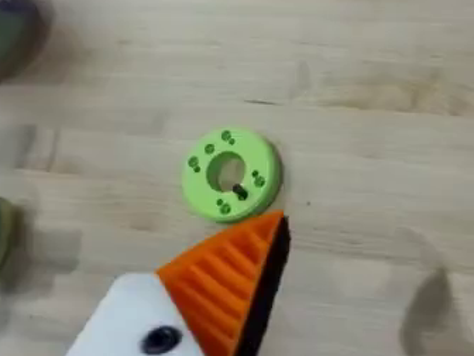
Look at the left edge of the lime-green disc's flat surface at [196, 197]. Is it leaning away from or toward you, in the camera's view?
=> away from me
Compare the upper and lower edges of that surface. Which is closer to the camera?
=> the lower edge
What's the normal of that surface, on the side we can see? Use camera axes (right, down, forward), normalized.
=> x=-0.44, y=-0.27, z=-0.86
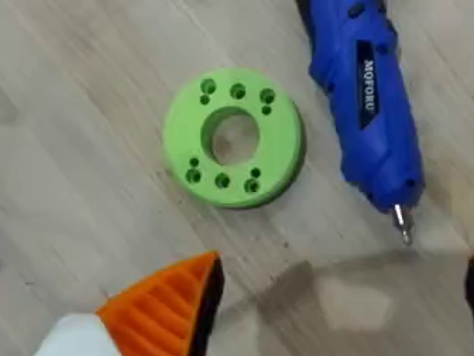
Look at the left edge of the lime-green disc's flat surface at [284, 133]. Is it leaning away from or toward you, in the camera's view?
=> away from me
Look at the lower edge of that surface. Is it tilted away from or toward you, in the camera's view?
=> toward me
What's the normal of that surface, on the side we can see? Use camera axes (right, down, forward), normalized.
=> x=-0.24, y=-0.13, z=-0.96
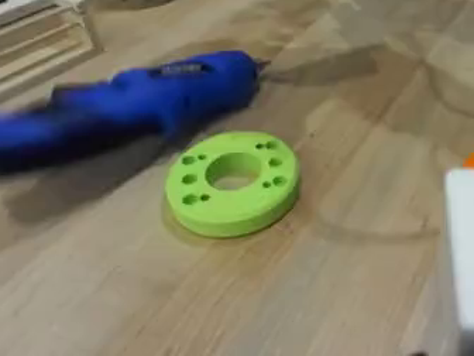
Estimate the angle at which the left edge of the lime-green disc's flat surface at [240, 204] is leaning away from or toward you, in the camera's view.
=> 12 deg away from me
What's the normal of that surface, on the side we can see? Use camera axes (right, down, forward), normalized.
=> x=-0.15, y=-0.69, z=-0.71
